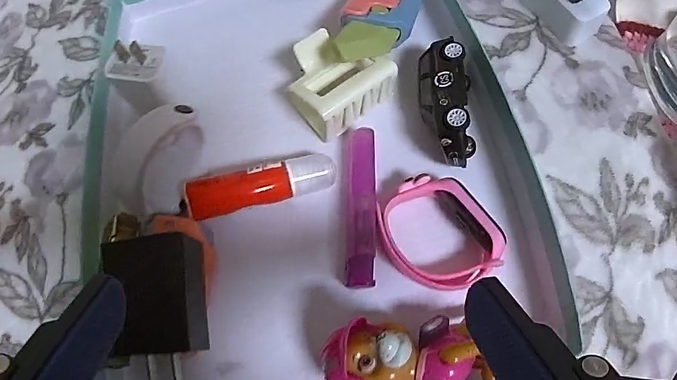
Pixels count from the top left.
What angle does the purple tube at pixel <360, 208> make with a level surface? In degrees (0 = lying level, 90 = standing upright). 3°.
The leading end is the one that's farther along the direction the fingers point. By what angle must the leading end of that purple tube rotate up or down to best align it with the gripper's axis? Turn it 47° down.
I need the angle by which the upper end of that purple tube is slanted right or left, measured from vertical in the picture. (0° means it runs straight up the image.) 1° left.
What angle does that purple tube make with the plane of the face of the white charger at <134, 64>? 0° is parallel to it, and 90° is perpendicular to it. 6°.
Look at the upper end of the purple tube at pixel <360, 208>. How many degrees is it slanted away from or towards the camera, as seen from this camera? 22° away.
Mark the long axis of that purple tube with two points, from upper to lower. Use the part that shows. <358, 128> and <360, 288>
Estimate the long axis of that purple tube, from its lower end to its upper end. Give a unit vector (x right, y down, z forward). (0.01, -0.91, 0.41)
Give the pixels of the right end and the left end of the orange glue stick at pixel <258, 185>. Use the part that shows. <334, 166> and <182, 204>
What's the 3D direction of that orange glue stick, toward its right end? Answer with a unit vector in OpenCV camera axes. (0.94, -0.25, 0.22)
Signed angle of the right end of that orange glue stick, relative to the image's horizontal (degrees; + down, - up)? -14
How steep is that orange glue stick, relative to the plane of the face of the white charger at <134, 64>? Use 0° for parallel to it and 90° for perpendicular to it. 11°.
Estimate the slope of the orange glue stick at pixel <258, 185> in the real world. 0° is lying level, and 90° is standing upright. 9°.
